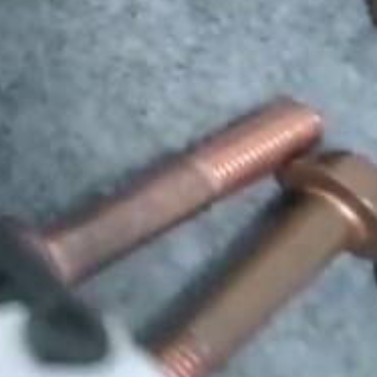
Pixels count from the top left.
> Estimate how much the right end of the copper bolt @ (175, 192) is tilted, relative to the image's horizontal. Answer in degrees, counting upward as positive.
30
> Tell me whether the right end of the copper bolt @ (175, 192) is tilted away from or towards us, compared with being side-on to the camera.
away
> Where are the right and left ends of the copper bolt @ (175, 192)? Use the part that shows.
(314, 113) and (44, 266)
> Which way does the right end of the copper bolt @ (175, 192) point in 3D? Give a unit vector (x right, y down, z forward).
[0.71, -0.45, 0.55]
